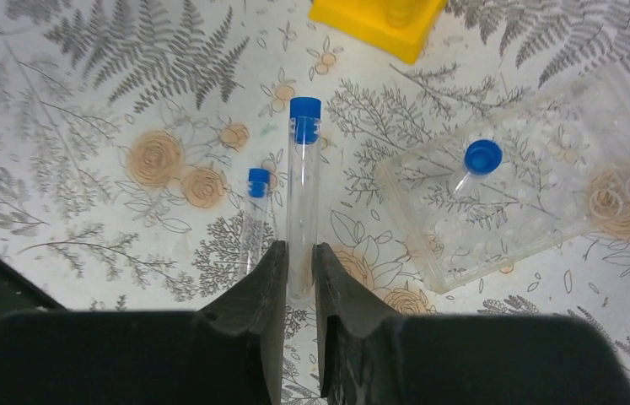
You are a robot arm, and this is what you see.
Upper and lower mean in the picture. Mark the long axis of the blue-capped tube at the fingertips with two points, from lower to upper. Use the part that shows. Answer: x=299, y=308 and x=306, y=97
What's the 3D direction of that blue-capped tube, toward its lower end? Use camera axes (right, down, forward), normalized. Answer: [-0.04, 1.00, -0.01]
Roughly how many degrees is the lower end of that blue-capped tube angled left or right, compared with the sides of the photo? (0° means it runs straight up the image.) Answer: 2 deg left
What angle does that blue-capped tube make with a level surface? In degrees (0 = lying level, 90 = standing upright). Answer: 9 deg
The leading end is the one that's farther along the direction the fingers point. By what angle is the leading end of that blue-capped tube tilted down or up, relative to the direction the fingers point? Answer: 40 deg up
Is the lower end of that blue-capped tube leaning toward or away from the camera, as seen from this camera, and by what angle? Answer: 0 deg
